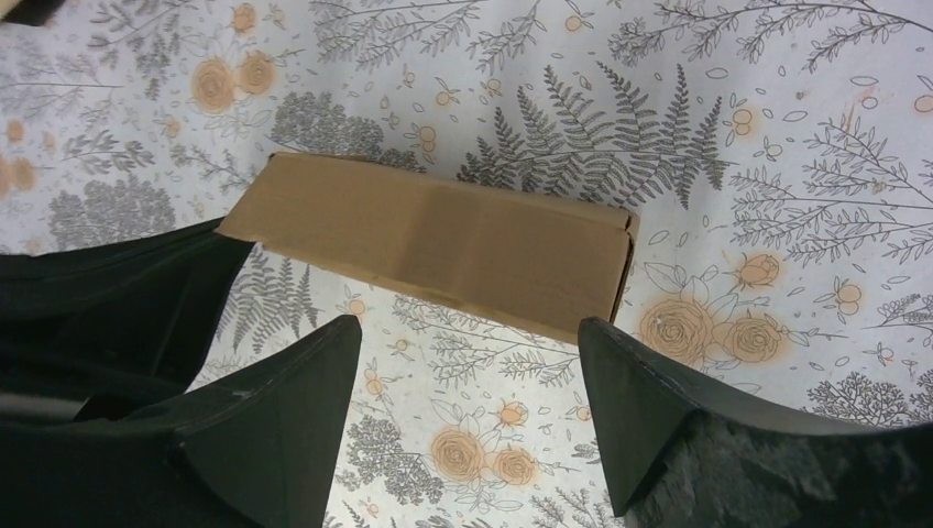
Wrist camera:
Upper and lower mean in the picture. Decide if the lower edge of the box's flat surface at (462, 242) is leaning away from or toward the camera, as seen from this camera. Toward the camera
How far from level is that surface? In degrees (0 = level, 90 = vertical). 39°
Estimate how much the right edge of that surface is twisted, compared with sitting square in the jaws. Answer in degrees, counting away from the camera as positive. -7
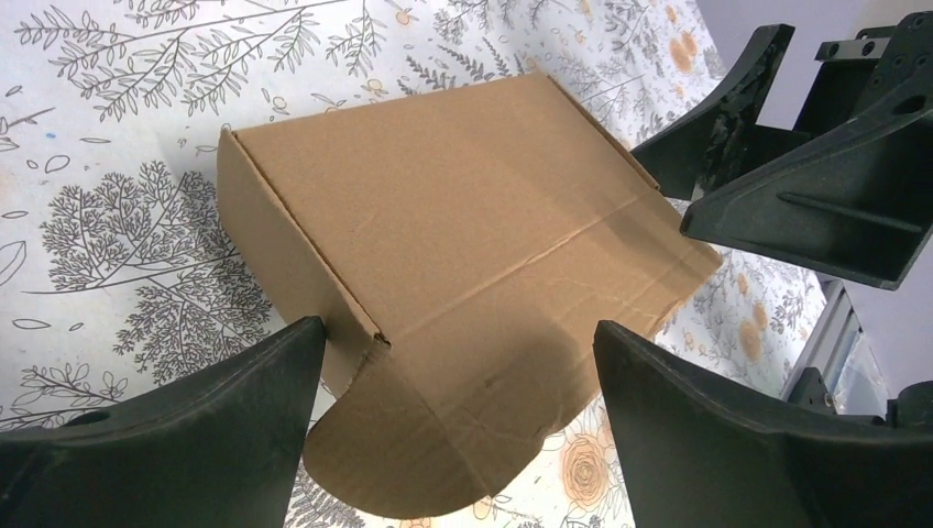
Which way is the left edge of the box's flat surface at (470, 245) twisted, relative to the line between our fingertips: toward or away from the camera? Toward the camera
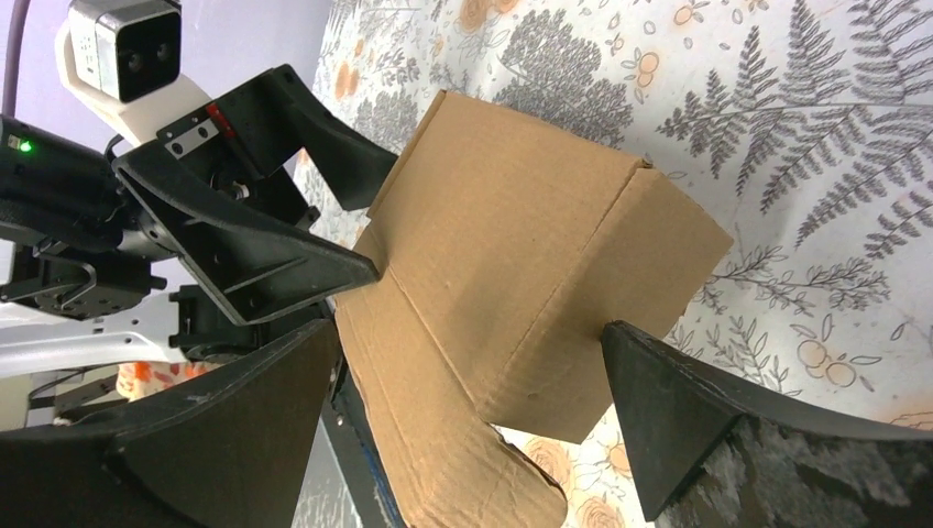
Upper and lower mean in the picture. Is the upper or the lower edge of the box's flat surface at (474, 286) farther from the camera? The upper edge
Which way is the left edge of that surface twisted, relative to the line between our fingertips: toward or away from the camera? Away from the camera
